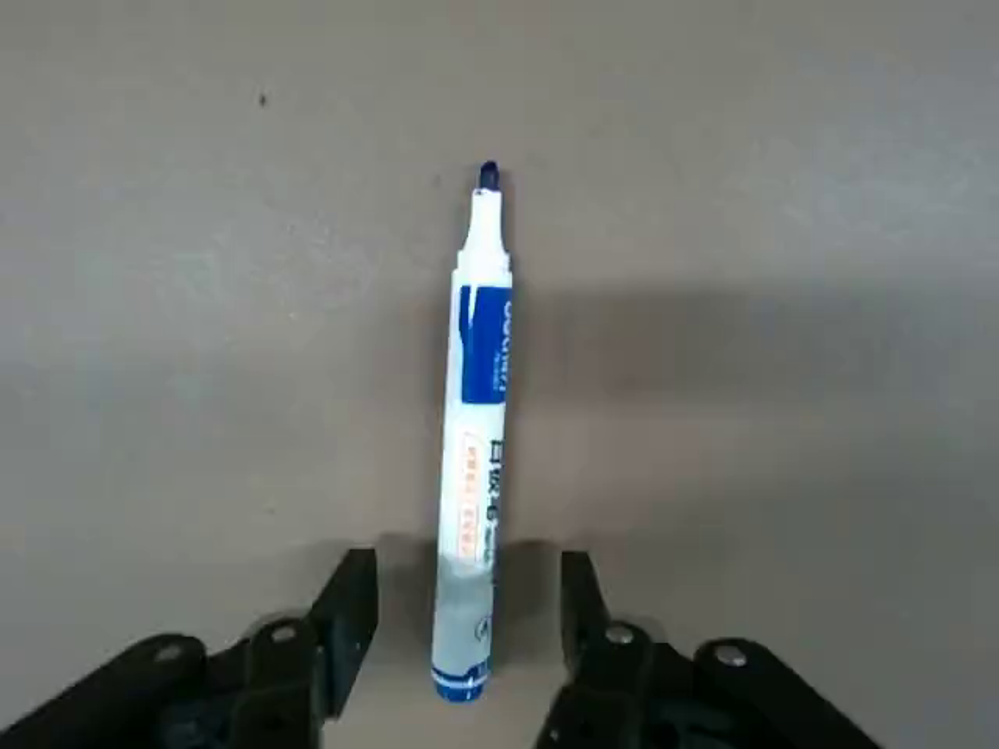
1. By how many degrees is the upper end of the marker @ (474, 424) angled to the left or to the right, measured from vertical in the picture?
3° right.
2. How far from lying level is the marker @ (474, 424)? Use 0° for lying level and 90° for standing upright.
0°.
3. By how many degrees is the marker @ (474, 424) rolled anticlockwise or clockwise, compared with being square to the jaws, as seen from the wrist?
3° clockwise.
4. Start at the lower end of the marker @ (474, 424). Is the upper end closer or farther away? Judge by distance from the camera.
Closer.
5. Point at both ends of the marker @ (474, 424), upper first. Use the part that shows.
(486, 162) and (461, 701)
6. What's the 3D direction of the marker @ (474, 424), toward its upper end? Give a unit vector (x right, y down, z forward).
(0.05, -0.99, -0.09)
